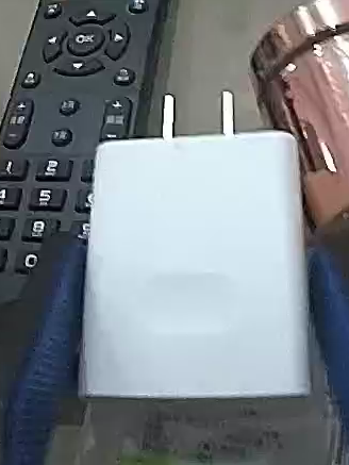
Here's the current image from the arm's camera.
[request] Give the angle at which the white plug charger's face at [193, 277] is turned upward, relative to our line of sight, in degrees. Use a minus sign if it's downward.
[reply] 20
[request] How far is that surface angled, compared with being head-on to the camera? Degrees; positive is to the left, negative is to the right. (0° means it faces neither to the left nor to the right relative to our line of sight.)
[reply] 9
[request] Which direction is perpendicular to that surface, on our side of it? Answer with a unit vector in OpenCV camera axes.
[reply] [-0.18, -0.40, -0.90]
